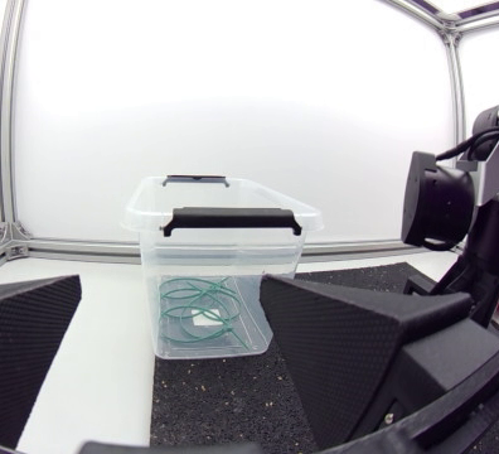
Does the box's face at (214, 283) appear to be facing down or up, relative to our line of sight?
down
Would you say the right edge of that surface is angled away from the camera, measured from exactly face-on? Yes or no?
yes
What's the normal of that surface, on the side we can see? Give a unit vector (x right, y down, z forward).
[0.24, 0.41, -0.88]
